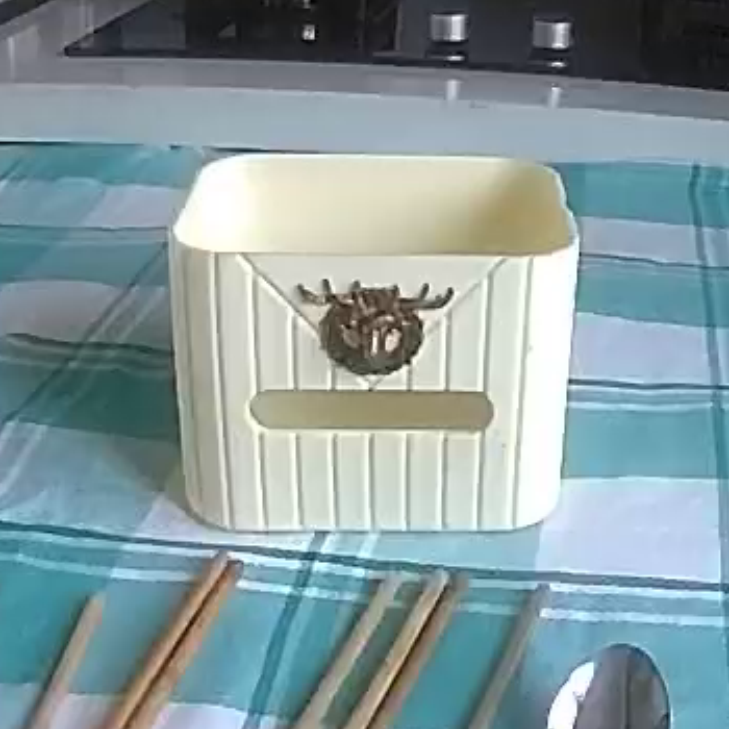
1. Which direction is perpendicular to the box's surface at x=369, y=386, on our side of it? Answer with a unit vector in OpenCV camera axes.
(-0.02, 0.45, -0.89)
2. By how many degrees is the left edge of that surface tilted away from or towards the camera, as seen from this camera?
1 deg away.
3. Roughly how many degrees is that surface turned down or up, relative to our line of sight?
28 deg down.
